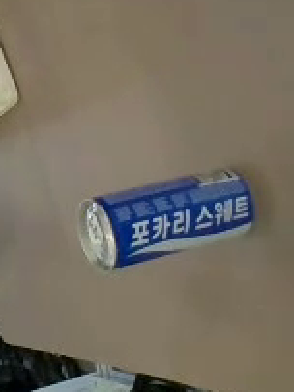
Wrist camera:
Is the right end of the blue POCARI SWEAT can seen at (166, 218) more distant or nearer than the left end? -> more distant
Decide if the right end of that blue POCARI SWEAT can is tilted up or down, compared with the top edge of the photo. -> up
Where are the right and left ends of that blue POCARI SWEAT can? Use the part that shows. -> (251, 195) and (81, 243)
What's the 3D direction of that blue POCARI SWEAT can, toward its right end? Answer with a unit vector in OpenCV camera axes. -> x=0.82, y=-0.23, z=0.52
